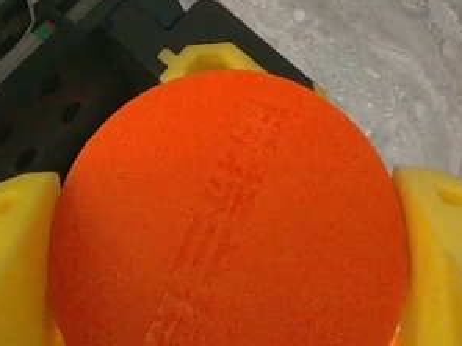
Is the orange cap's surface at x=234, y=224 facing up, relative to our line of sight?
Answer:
Yes
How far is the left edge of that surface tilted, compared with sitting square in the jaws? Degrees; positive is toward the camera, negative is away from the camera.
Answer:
1
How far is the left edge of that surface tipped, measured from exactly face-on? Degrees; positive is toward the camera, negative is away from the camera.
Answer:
1
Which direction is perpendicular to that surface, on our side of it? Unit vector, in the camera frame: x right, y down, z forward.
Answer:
(0.01, -0.22, -0.98)
